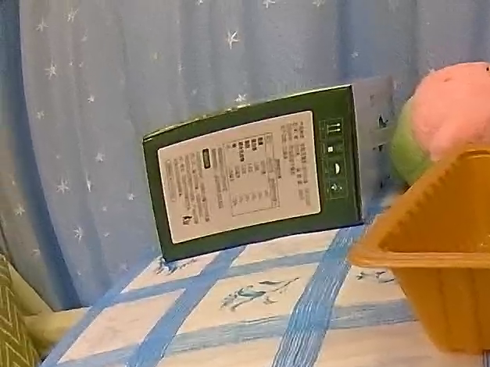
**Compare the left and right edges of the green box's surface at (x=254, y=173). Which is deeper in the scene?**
Left

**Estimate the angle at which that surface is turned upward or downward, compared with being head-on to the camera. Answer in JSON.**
{"direction": "down", "degrees": 10}

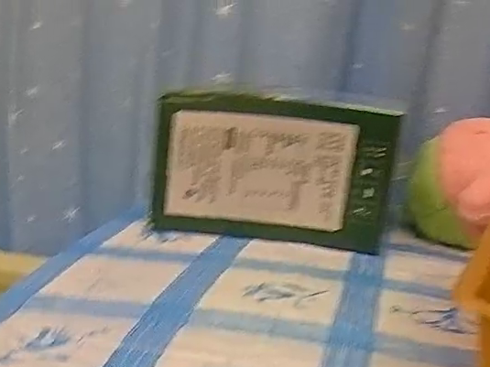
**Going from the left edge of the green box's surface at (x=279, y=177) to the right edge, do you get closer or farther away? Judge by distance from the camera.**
Closer

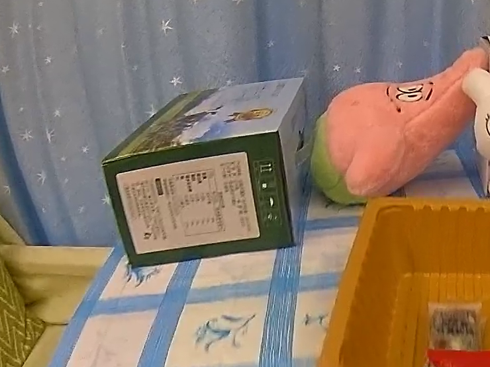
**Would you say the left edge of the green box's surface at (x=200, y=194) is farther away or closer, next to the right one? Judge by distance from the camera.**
Farther away

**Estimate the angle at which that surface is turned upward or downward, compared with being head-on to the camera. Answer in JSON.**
{"direction": "down", "degrees": 23}

